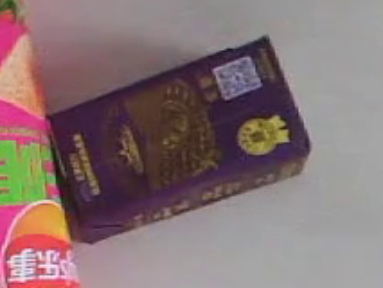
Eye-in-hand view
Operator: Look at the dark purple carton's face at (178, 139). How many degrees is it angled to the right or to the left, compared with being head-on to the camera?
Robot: To the left by 2 deg.
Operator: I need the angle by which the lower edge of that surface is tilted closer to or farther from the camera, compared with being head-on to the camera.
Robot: Closer to the camera by 20 deg.
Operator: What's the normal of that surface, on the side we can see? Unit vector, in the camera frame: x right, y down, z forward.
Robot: (-0.02, -0.34, -0.94)
